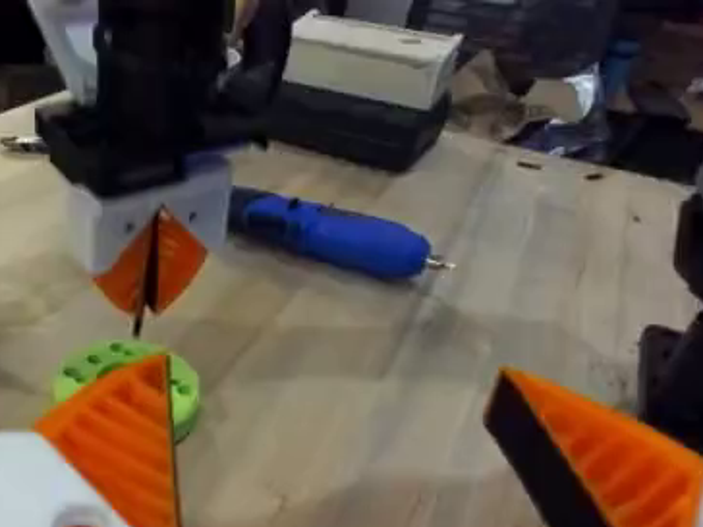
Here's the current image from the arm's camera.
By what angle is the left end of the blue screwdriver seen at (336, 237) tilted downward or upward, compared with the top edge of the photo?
16 degrees up.
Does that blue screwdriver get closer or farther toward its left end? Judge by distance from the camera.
Farther.
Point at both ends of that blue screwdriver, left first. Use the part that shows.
(228, 206) and (451, 270)
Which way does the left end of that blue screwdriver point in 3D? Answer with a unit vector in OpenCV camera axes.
[-0.93, -0.30, 0.20]
